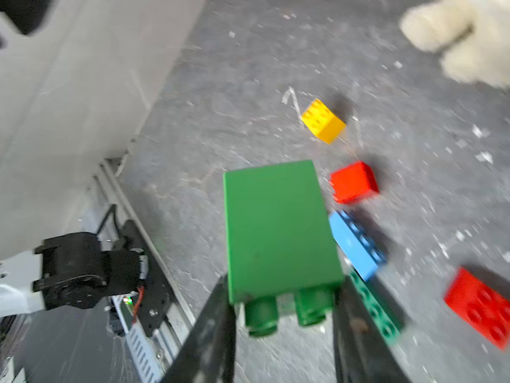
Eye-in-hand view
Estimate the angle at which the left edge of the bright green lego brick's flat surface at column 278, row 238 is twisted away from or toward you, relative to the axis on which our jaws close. 0°
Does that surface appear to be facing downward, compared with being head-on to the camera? no
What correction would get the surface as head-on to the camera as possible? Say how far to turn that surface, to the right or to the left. turn it right by 2°
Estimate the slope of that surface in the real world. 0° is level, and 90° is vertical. 37°
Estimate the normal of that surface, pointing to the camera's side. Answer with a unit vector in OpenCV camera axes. x=-0.09, y=-0.44, z=-0.89
